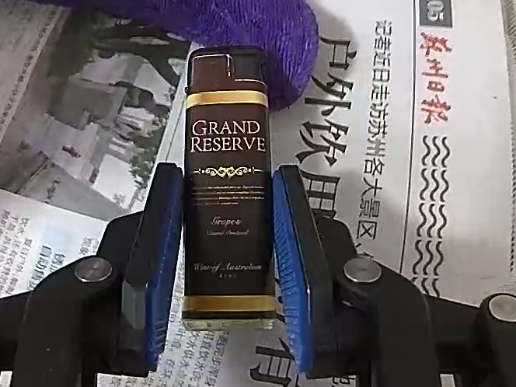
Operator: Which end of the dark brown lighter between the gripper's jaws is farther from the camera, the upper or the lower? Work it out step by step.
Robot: Ends: upper (226, 47); lower (228, 329)
Axis, lower to upper (right, down, forward): x=-0.03, y=-0.97, z=0.25
Result: Upper
